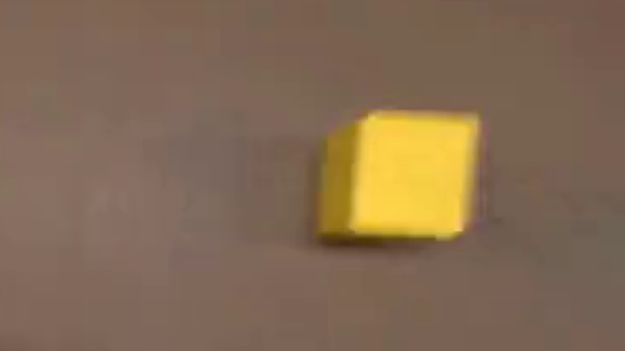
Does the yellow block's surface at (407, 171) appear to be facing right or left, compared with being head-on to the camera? right
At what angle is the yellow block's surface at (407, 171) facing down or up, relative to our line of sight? 9° up
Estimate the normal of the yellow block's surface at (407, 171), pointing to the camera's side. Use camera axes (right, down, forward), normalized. [0.29, -0.14, -0.95]
